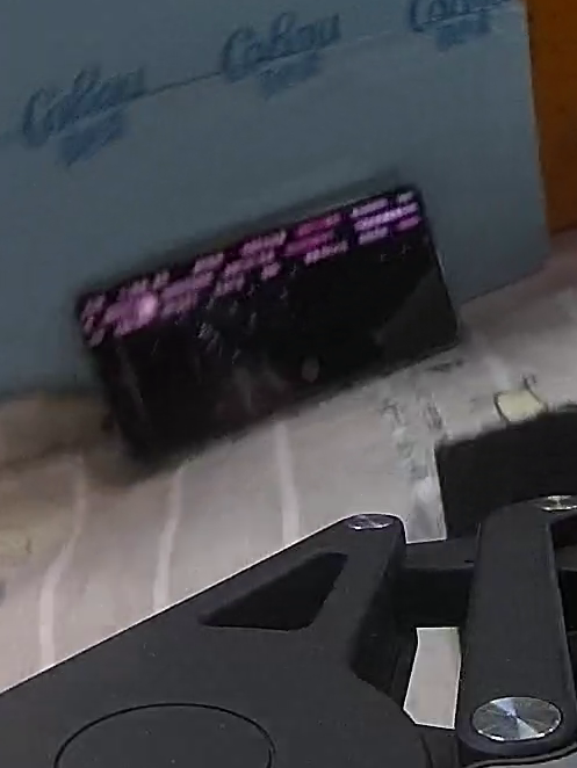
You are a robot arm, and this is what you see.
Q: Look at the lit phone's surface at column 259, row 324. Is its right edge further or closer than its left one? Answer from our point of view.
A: further
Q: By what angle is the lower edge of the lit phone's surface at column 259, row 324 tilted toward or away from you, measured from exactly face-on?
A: away by 2°
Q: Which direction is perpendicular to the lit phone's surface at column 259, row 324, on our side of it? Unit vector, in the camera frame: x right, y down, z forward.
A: (0.20, 0.09, -0.97)
